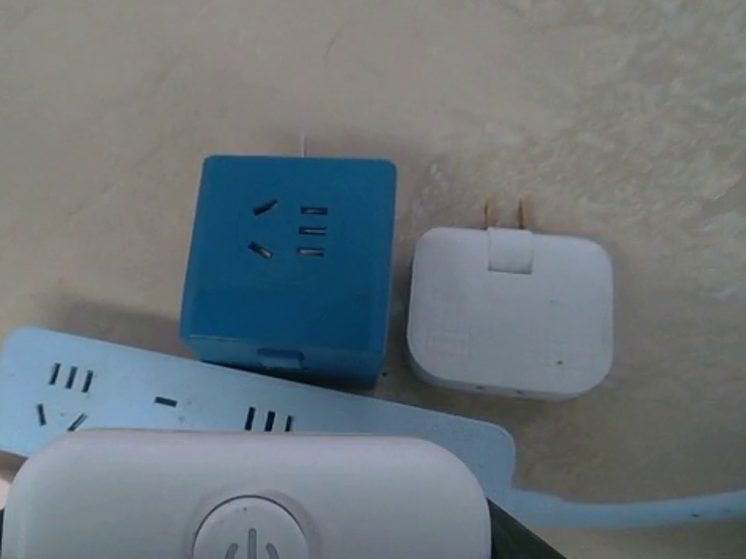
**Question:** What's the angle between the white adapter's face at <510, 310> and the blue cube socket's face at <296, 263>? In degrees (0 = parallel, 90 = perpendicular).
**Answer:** 2 deg

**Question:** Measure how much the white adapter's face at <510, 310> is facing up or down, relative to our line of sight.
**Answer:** 17 deg up

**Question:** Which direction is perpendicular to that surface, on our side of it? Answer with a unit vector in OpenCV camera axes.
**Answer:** x=0.04, y=-0.33, z=-0.94

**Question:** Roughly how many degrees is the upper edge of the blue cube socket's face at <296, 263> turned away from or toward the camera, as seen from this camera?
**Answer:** 19 deg away from the camera

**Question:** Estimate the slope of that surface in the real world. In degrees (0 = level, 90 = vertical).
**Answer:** 2 deg

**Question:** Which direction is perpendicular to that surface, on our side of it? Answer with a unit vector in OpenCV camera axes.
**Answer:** x=0.04, y=-0.30, z=-0.95

